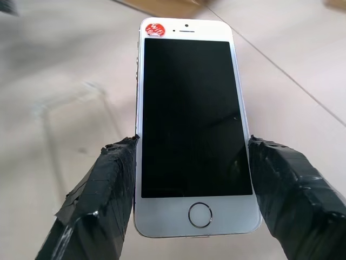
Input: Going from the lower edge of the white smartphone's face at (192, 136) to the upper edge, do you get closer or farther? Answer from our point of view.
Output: Farther.
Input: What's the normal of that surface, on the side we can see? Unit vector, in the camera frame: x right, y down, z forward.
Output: x=0.05, y=-0.39, z=-0.92
